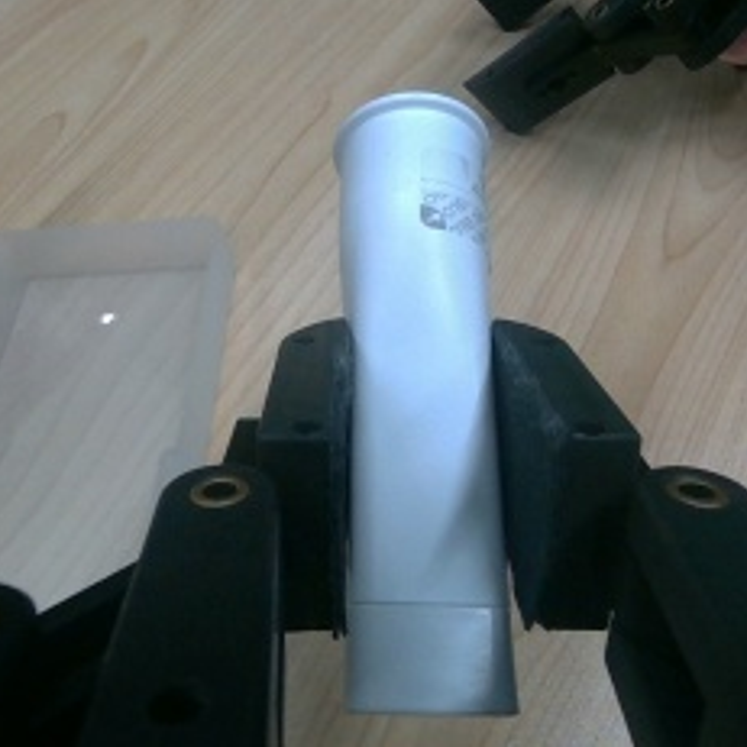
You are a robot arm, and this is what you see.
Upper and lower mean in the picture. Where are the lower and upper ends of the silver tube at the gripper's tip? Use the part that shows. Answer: (429, 713) and (410, 93)
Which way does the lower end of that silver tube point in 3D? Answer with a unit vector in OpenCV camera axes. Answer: (0.01, 0.94, -0.33)
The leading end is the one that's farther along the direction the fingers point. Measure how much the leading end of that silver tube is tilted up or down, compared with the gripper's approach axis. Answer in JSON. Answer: {"direction": "up", "degrees": 52}
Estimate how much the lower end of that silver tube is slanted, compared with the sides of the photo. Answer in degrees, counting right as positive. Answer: 2
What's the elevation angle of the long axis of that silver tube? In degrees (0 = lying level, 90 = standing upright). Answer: 12°
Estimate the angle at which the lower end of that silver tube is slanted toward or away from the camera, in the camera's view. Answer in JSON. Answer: {"direction": "toward", "degrees": 21}
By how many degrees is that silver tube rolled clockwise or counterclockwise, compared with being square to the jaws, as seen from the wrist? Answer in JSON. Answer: {"direction": "none", "degrees": 0}
